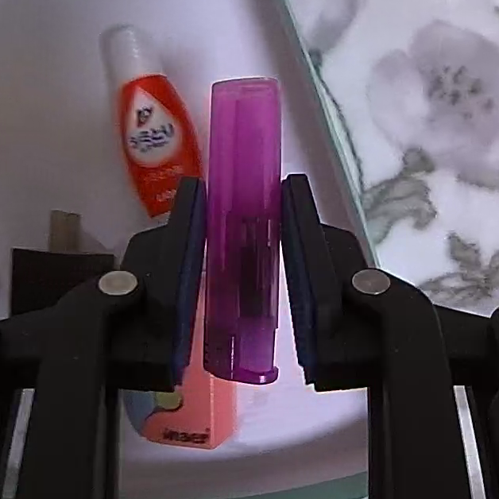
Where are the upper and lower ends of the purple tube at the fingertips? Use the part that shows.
x=248, y=77 and x=234, y=385
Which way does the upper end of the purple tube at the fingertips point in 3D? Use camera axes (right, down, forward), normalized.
[0.04, -0.99, -0.09]
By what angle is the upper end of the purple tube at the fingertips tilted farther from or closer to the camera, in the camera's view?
Closer by 4°.
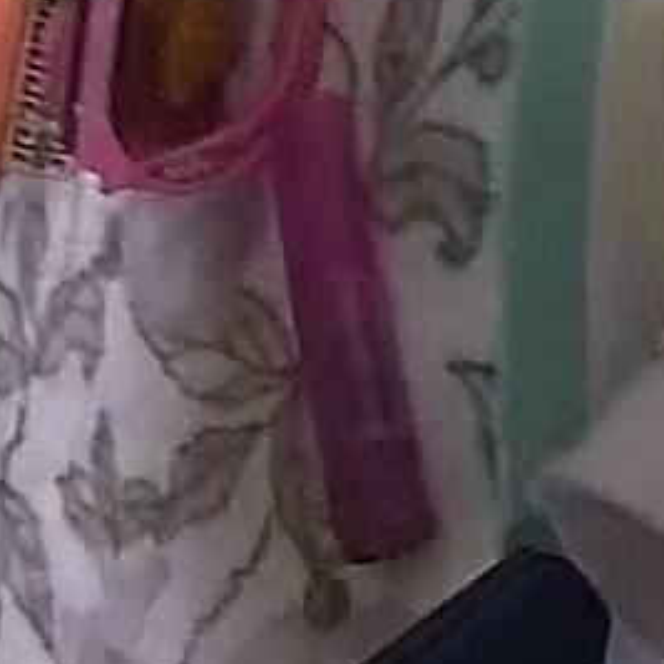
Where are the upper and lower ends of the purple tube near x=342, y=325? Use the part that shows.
x=307, y=92 and x=395, y=556
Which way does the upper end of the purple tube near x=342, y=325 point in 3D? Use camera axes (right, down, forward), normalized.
[-0.16, -0.88, 0.44]
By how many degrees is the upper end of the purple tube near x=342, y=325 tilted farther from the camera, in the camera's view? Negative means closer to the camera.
27
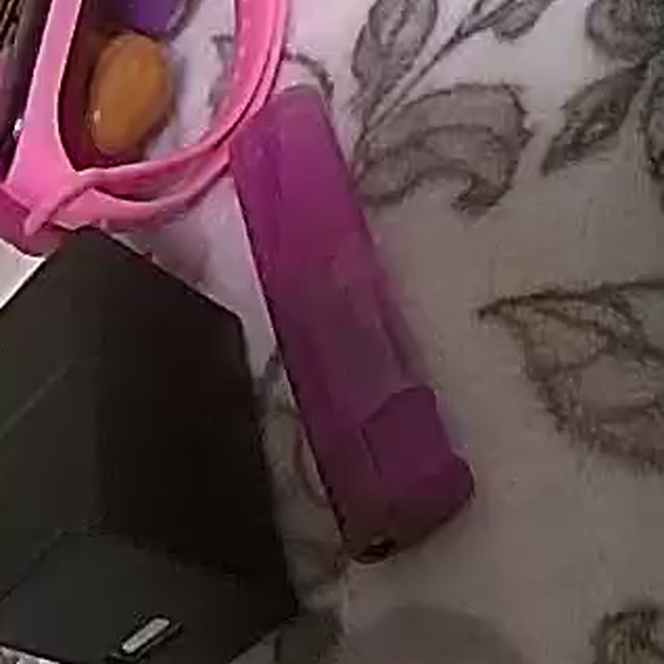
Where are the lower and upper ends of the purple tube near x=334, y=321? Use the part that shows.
x=413, y=543 and x=272, y=95
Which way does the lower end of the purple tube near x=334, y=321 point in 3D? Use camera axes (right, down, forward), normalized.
[0.27, 0.73, -0.63]
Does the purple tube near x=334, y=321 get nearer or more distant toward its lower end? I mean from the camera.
Nearer.
